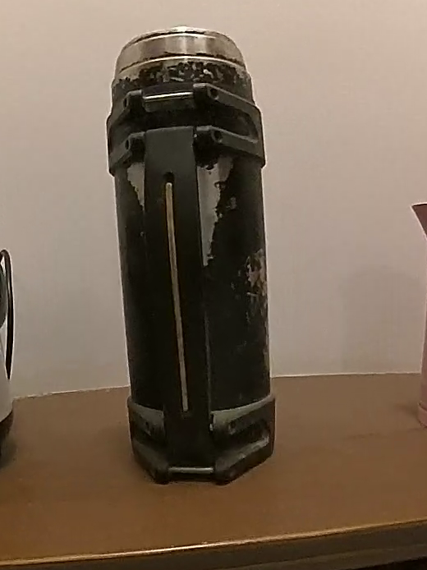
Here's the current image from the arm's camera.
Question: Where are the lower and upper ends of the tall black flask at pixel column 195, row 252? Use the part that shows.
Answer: column 206, row 483 and column 179, row 28

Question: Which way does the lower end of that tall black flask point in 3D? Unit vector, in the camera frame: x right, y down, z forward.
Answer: [0.04, 1.00, 0.01]

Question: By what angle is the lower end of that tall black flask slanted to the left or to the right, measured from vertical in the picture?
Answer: 3° to the right.

